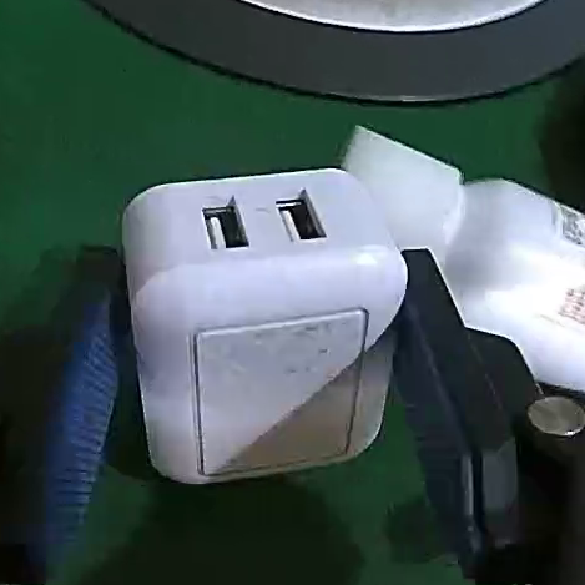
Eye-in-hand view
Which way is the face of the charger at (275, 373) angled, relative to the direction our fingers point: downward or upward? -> downward
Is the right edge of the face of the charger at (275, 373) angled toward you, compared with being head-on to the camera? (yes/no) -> no
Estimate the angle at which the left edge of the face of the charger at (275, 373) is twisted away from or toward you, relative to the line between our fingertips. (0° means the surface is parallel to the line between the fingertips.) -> 9 degrees toward me
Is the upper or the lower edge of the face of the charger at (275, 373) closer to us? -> the upper edge
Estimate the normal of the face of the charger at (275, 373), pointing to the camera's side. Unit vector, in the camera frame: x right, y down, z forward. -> (0.21, 0.67, -0.72)
